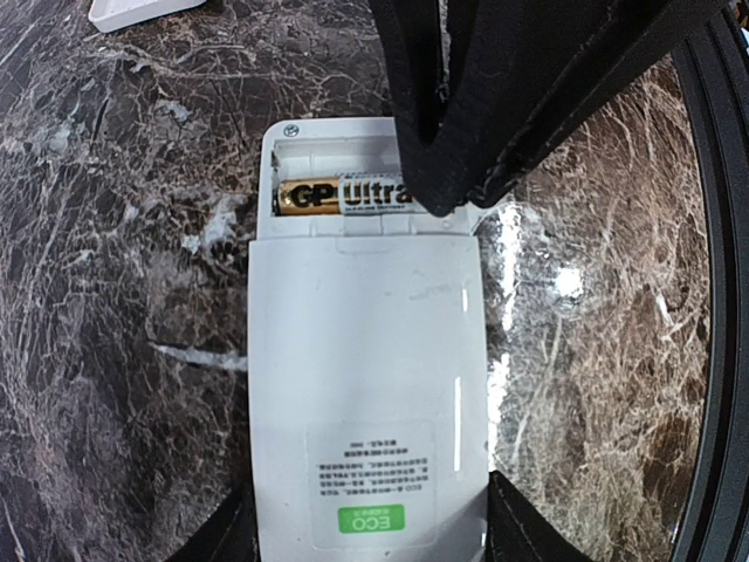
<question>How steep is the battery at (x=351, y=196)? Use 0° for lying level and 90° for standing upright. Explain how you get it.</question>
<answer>Ends: left (x=277, y=200); right (x=425, y=194)
Axis, right to left (right, down, forward): (-1.00, 0.03, 0.01)
Up: (0.05, -0.17, -0.98)
Result: 3°.</answer>
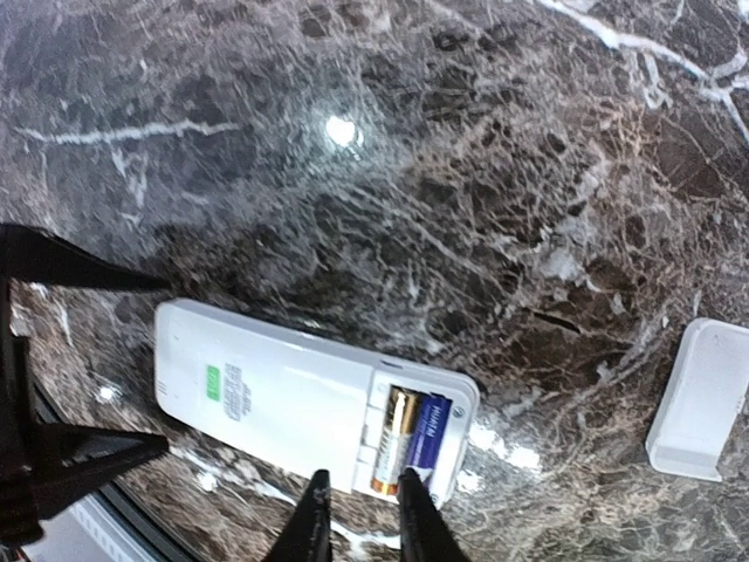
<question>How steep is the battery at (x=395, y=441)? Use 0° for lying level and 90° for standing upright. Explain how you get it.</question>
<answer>Ends: upper (x=407, y=389); lower (x=382, y=493)
Axis, lower to upper (right, down, forward): (0.17, -0.97, -0.16)
Up: (-0.32, 0.10, -0.94)
Result: 0°.</answer>
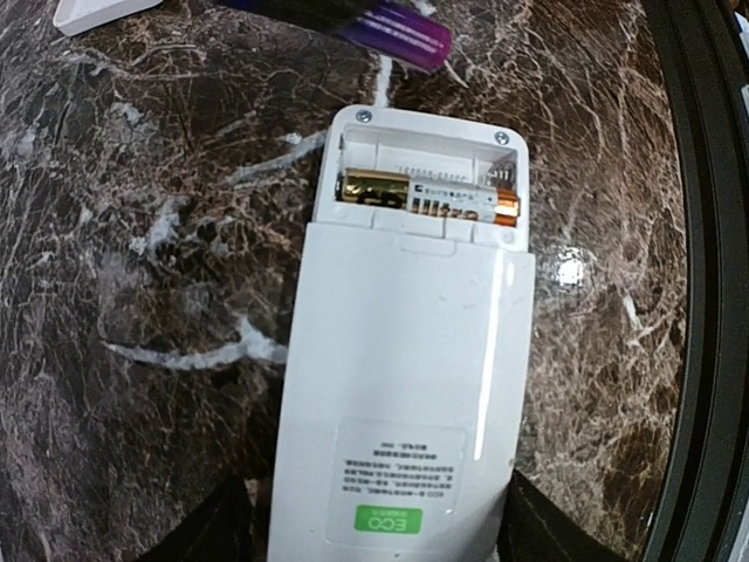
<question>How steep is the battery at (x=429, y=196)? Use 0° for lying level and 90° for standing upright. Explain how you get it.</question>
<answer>Ends: right (x=520, y=211); left (x=339, y=185)
Axis, left to right (right, down, forward): (0.99, 0.14, -0.04)
Up: (0.04, -0.14, -0.99)
Result: 4°.</answer>
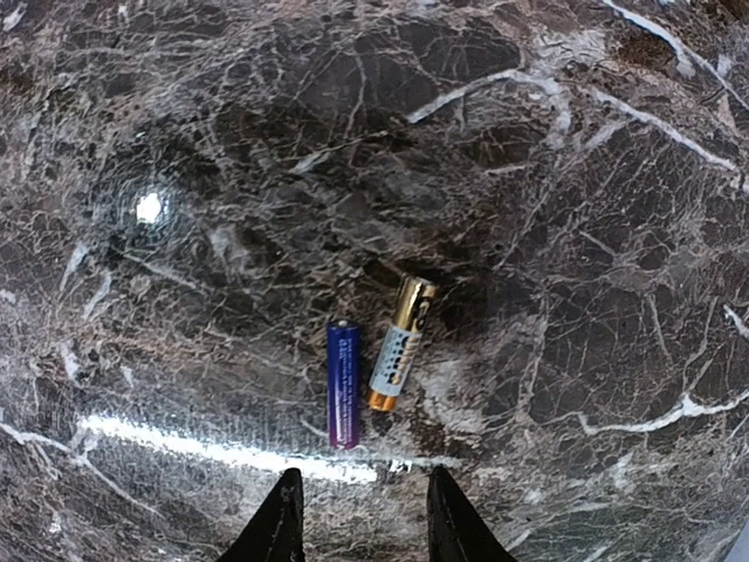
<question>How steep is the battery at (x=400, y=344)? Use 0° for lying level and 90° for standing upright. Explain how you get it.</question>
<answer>Ends: upper (x=423, y=279); lower (x=375, y=409)
Axis, lower to upper (right, down, forward): (0.32, -0.94, -0.15)
Up: (0.01, 0.15, -0.99)
Result: 1°.</answer>
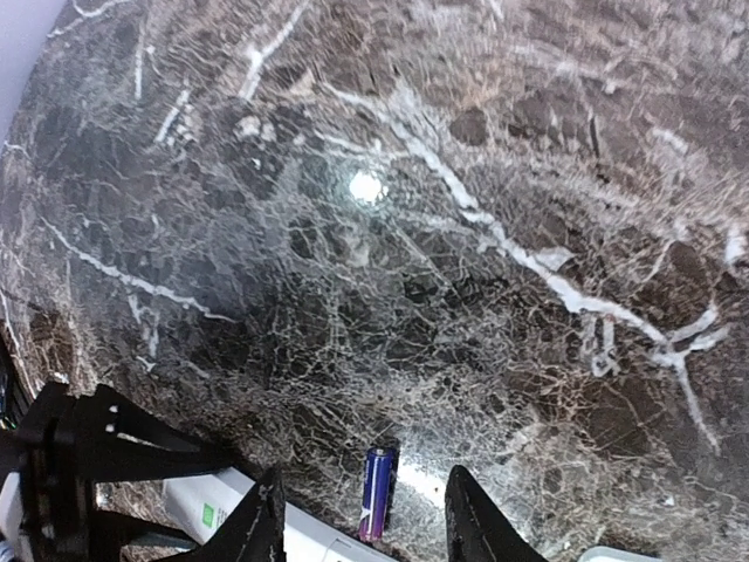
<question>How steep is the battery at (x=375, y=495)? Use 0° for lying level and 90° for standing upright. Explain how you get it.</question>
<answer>Ends: upper (x=381, y=447); lower (x=369, y=542)
Axis, lower to upper (right, down, forward): (0.08, -1.00, -0.05)
Up: (-0.37, -0.03, -0.93)
Result: 3°.</answer>
